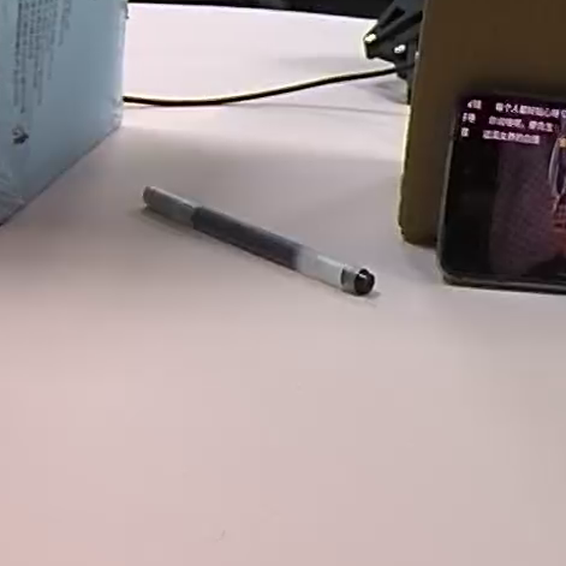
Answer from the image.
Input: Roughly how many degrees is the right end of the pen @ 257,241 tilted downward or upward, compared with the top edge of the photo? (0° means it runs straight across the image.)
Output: down by 22 deg
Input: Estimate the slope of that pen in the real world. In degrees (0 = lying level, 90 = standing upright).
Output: 0 deg
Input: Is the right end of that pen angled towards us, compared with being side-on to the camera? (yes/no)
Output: yes
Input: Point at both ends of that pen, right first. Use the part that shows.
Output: 373,288 and 142,194
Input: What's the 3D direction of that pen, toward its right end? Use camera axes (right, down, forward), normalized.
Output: [0.72, 0.28, -0.64]
